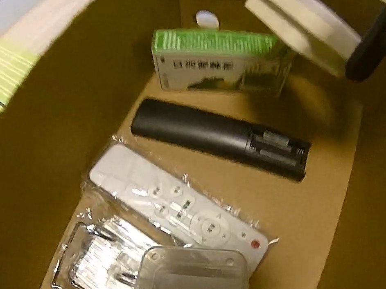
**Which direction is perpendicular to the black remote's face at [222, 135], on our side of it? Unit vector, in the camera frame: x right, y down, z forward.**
[-0.02, -0.45, -0.89]

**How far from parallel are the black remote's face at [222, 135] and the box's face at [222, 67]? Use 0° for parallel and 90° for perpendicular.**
88°.

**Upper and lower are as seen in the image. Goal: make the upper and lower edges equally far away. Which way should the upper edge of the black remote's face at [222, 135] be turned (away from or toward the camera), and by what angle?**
Turn it toward the camera by 29°.

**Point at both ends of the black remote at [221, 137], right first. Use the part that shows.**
[308, 165] and [133, 116]

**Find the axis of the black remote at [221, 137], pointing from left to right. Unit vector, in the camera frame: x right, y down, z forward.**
[0.95, 0.26, -0.16]

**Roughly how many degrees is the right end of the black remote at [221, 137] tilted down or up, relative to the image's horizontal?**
Down by 16°.

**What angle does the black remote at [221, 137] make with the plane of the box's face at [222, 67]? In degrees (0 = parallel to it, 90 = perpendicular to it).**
16°.

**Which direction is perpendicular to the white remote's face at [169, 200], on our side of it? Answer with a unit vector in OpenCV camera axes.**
[0.11, -0.51, -0.85]

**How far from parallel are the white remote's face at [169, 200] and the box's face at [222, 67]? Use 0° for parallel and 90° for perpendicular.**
87°.

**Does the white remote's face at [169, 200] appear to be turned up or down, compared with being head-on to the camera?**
Up.

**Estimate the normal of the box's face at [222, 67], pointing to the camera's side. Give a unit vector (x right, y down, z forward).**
[-0.04, 0.88, -0.48]

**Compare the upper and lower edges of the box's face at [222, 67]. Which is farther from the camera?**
The lower edge.

